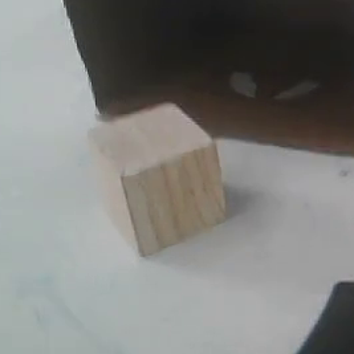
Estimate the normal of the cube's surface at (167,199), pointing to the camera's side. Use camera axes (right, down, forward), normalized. x=0.42, y=0.47, z=-0.77
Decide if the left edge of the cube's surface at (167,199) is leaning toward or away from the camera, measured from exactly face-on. Toward
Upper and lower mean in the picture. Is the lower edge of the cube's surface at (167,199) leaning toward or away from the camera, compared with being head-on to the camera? Away
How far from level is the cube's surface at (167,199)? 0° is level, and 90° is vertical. 90°
